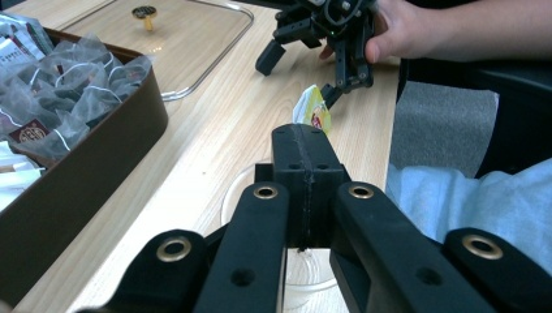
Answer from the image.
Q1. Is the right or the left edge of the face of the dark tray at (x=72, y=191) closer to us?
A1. left

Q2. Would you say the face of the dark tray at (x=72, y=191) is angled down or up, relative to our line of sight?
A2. down

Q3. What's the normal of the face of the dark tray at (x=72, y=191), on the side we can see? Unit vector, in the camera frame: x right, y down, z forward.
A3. x=0.93, y=0.31, z=-0.19

